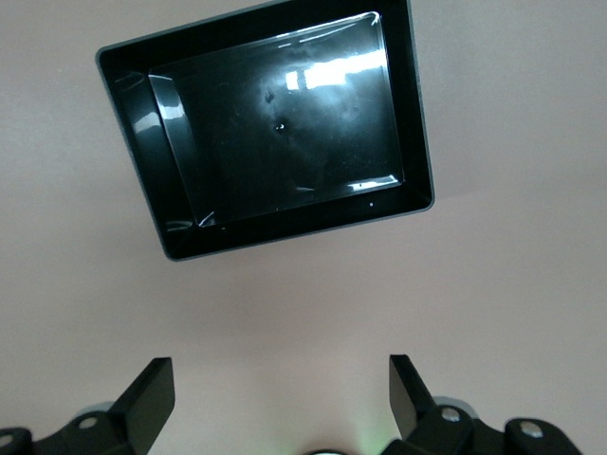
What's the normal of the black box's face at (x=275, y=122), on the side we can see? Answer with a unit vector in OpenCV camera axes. x=-0.04, y=0.31, z=-0.95
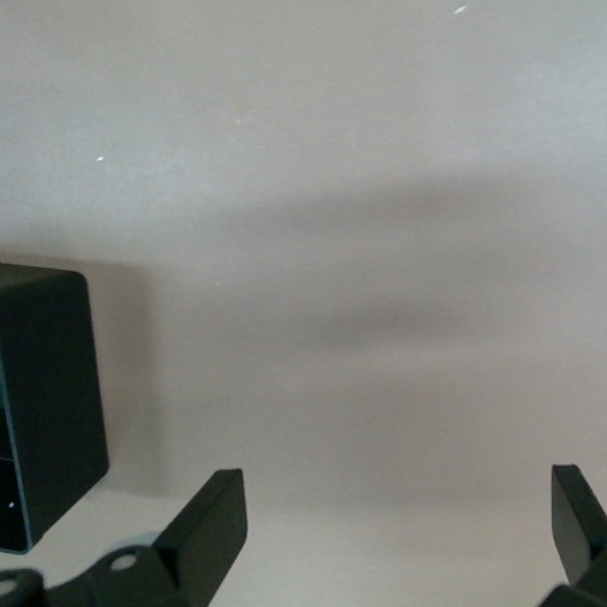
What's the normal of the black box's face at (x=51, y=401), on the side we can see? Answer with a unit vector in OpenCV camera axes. x=0.97, y=0.06, z=-0.24
